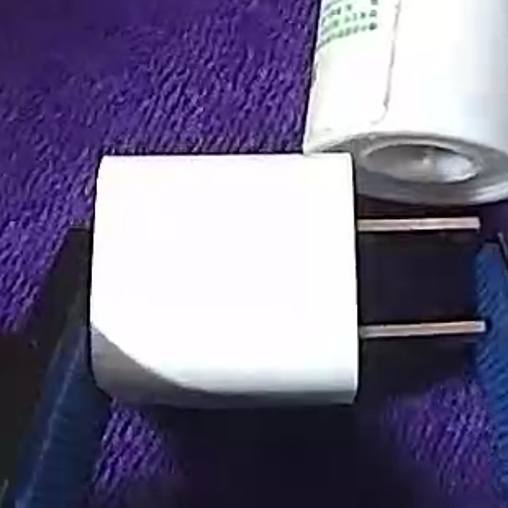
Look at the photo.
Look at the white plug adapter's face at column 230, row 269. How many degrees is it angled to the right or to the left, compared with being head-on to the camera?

left by 4°

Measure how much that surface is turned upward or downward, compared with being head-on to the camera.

up by 18°

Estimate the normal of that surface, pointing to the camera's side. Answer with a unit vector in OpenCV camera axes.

x=-0.04, y=-0.32, z=-0.95

